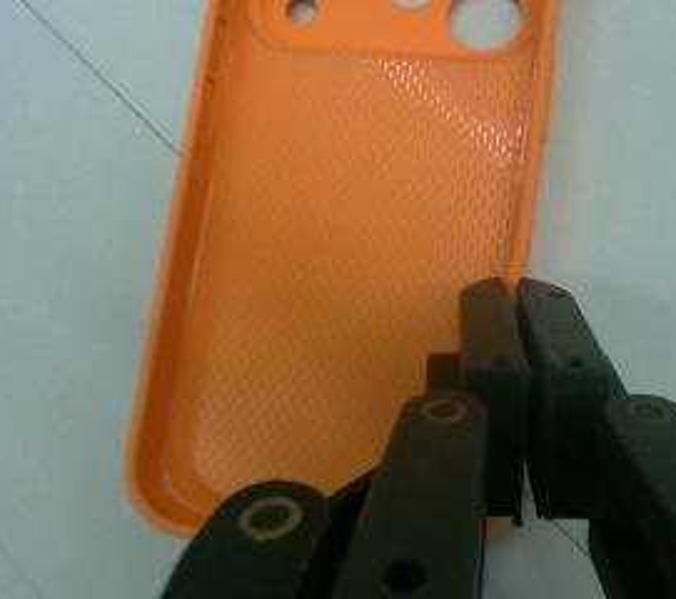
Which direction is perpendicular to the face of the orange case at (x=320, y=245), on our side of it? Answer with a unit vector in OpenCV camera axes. x=-0.32, y=-0.12, z=-0.94
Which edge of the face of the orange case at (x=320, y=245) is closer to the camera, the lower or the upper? the lower edge
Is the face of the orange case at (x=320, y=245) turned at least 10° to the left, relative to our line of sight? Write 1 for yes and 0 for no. 1
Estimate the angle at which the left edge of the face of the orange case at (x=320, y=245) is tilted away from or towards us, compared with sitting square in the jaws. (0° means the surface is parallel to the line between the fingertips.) away from us by 7°
